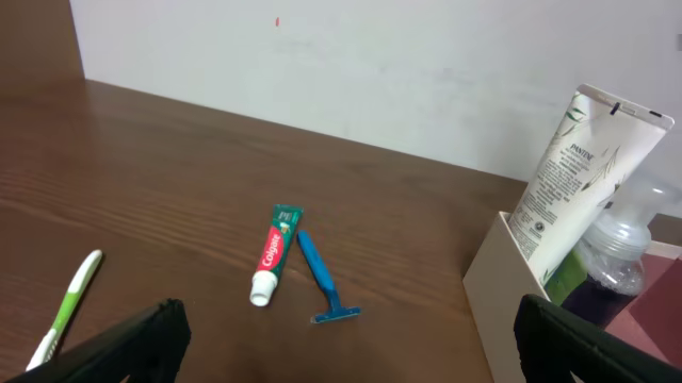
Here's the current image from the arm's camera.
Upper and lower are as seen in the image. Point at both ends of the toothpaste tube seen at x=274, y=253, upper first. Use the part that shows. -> x=290, y=204 and x=257, y=305
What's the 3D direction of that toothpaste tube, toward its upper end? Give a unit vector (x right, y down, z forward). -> x=0.04, y=-0.49, z=0.87
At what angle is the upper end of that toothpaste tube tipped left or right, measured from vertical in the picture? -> right by 18°
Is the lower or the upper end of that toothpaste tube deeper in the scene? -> the upper end
